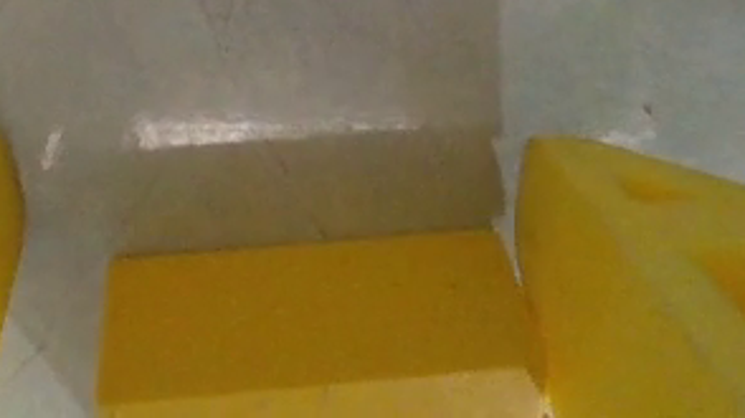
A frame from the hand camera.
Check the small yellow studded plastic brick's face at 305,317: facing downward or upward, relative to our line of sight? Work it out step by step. Normal (right, down, forward): x=0.02, y=-0.75, z=-0.66
Result: up
